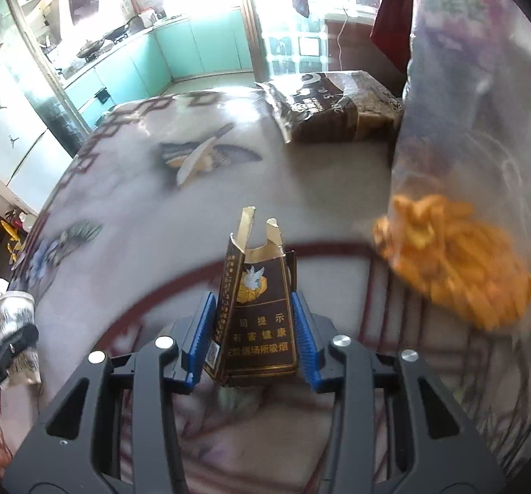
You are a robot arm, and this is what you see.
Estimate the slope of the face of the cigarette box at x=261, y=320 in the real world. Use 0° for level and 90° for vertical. 13°
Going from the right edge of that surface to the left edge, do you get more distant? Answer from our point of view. yes
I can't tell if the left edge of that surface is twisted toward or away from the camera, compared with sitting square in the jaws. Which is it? away from the camera
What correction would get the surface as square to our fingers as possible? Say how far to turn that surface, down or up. turn it down by 29°
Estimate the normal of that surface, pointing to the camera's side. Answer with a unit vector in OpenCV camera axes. (-0.15, -0.21, -0.97)
